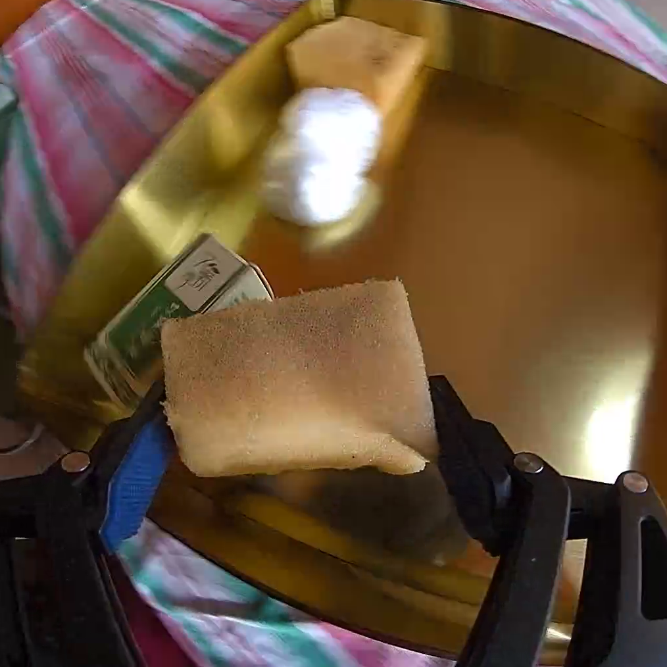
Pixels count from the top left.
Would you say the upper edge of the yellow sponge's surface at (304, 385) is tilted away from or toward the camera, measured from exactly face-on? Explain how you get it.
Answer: Normal (right, down, forward): (0.07, -0.34, -0.94)
Result: Away
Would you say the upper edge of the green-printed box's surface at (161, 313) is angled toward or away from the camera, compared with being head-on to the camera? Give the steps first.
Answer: Normal (right, down, forward): (-0.08, -0.34, -0.94)
Result: Away
